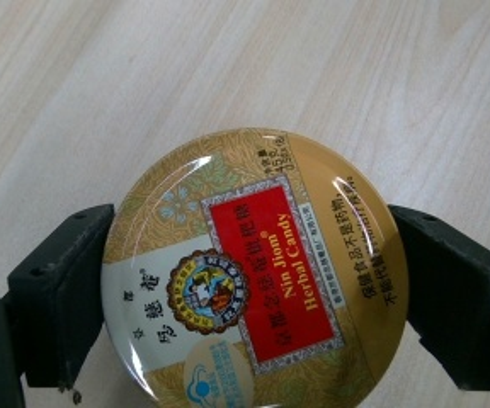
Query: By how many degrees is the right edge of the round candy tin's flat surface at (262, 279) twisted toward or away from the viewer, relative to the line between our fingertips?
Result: away from the viewer by 1°
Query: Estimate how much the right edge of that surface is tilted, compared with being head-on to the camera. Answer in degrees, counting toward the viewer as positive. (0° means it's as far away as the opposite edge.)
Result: -9
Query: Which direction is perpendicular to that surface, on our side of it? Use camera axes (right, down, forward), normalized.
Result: (0.10, -0.10, -0.99)
